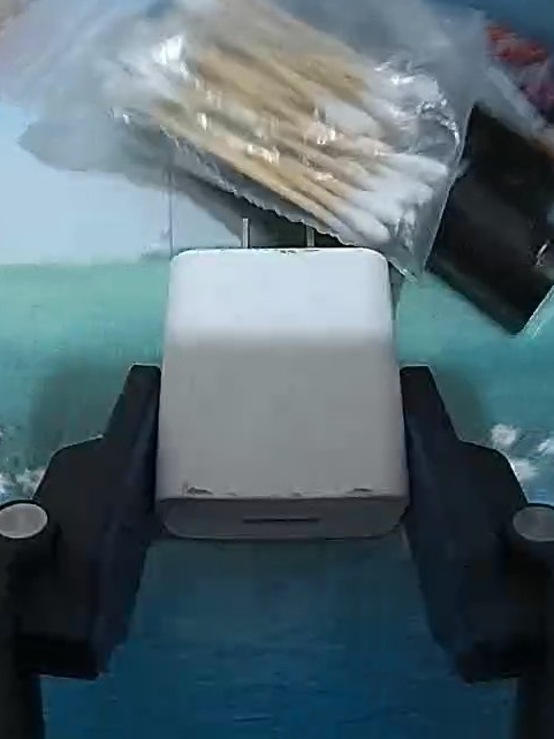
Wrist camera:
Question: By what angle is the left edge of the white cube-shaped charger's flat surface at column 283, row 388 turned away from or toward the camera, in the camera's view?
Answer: away from the camera by 2°

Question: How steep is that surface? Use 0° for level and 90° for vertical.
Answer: 7°

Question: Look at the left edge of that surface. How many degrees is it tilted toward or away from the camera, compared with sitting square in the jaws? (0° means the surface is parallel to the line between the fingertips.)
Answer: away from the camera by 4°

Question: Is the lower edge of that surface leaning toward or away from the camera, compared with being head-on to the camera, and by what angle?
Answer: toward the camera by 23°

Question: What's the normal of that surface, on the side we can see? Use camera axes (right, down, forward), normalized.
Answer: [-0.04, -0.41, -0.91]

